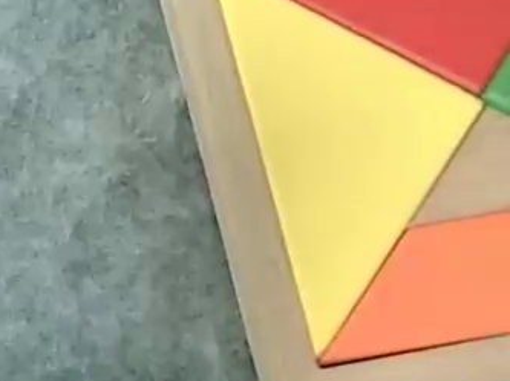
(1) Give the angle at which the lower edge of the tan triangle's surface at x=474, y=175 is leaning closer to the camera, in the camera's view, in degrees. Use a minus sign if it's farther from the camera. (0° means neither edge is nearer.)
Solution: 25
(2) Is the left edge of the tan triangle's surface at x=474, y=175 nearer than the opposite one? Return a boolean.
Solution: True
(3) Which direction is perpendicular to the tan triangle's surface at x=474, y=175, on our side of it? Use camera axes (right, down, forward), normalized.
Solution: x=0.20, y=-0.39, z=-0.90
